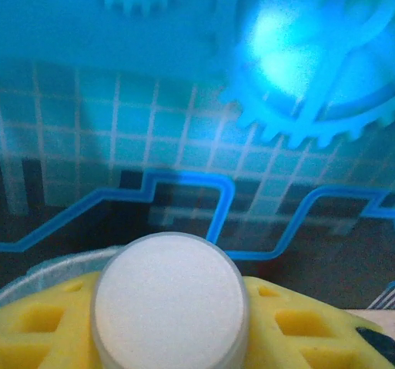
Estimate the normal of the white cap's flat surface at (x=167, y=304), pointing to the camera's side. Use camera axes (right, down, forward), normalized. [0.11, -0.69, -0.71]
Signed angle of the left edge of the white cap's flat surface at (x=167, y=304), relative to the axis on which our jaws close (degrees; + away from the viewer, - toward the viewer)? -3
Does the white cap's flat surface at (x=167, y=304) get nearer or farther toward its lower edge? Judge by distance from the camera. Nearer
